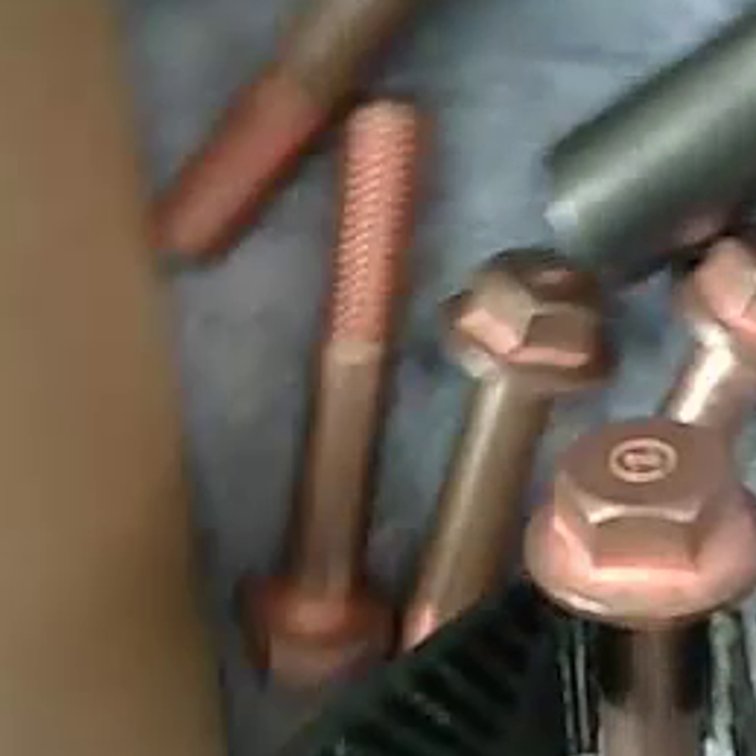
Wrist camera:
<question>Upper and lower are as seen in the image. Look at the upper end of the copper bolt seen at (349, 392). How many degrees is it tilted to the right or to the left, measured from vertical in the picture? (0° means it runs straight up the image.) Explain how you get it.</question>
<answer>Ends: upper (395, 103); lower (302, 687)
Result: right by 9°</answer>
